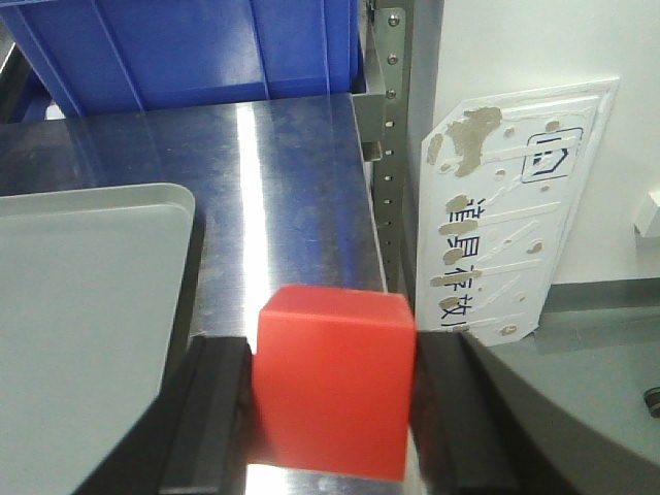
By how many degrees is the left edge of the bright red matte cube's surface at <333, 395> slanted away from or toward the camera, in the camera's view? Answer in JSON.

{"direction": "away", "degrees": 4}

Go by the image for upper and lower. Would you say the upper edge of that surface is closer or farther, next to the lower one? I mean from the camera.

closer

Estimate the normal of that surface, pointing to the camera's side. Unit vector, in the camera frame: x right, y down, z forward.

x=-0.06, y=0.14, z=-0.99

